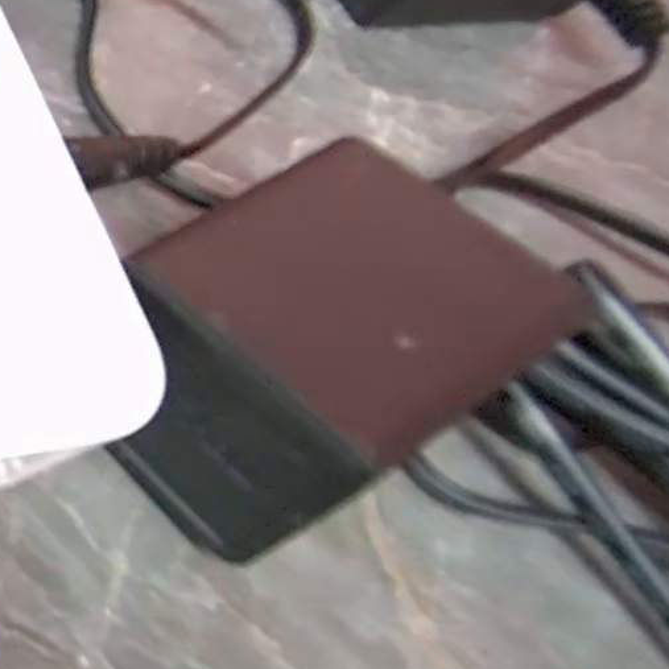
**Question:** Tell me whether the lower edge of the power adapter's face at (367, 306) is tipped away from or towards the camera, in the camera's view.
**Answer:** towards the camera

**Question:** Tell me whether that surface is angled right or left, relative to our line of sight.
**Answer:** right

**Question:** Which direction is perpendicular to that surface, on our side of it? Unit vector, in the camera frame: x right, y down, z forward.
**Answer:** (0.55, -0.52, -0.65)

